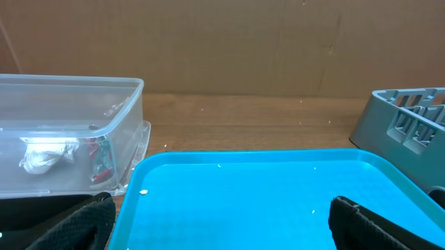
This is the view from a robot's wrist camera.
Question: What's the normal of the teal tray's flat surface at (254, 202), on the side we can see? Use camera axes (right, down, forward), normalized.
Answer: x=0.06, y=-0.86, z=-0.51

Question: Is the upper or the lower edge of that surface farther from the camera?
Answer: The upper edge

